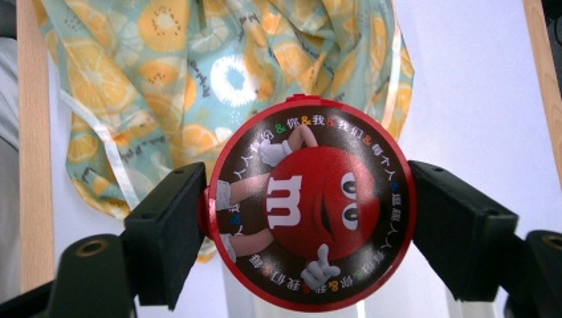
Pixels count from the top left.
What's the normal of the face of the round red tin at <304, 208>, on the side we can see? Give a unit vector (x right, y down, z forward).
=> x=0.03, y=-0.01, z=-1.00
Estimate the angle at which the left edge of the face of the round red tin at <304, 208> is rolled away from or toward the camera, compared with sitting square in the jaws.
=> 1° toward.
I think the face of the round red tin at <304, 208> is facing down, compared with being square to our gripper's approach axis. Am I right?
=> Nope.
